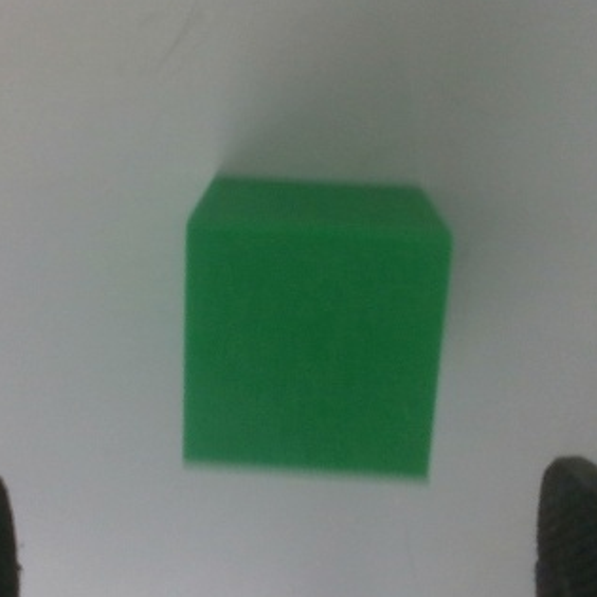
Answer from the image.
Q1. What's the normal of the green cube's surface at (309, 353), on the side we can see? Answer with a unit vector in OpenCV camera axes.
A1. x=-0.02, y=0.28, z=-0.96

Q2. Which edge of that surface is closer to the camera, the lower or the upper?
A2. upper

